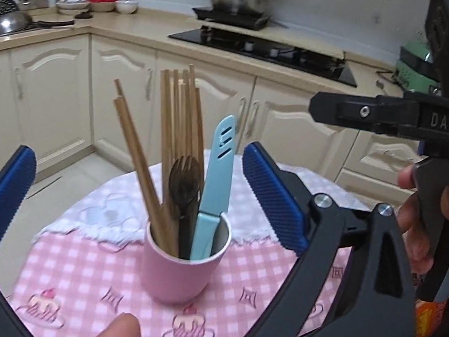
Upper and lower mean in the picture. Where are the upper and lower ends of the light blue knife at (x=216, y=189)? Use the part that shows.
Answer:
(x=228, y=114) and (x=197, y=262)
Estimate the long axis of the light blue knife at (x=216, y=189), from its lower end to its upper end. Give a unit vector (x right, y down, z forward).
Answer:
[0.15, -0.98, -0.13]
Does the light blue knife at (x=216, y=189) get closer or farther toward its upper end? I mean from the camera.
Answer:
Closer.
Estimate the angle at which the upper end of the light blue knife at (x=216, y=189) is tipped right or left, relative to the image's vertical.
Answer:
12° right.
